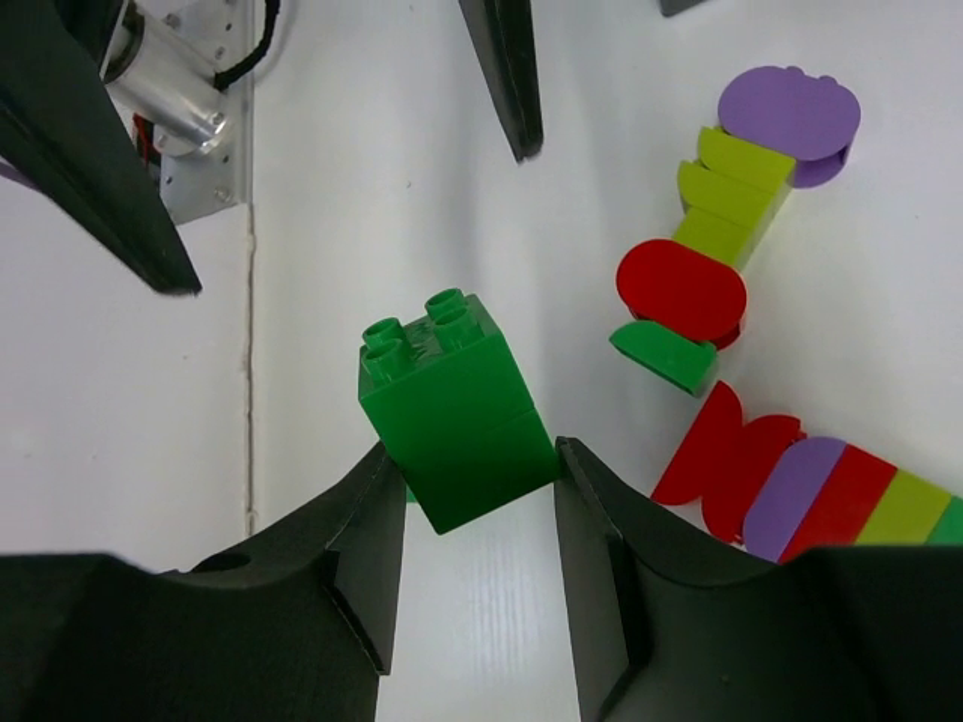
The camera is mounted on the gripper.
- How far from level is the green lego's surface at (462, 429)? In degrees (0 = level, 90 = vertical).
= 45 deg.
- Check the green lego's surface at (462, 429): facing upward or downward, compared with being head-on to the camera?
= Downward.
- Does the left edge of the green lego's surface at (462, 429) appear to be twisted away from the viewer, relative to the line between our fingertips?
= No.
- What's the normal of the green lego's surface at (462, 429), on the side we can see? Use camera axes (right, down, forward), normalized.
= (0.14, 0.36, -0.92)
